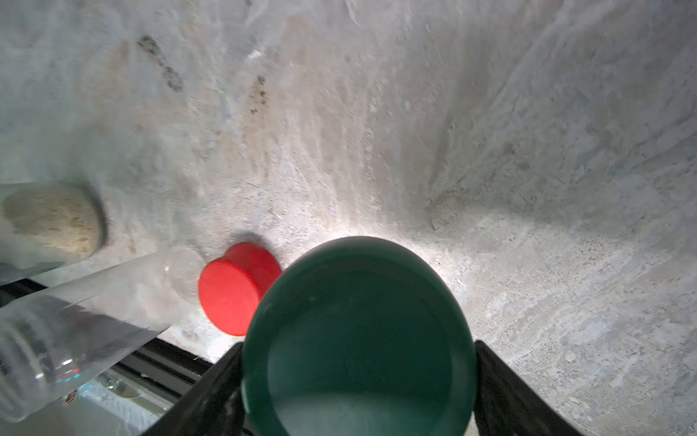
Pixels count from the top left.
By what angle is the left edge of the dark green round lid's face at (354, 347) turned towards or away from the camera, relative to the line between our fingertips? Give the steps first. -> Normal (right, down, forward): (-0.07, 0.02, -1.00)
Line between the fingertips: (1.00, 0.01, -0.03)
Result: 2° away from the camera
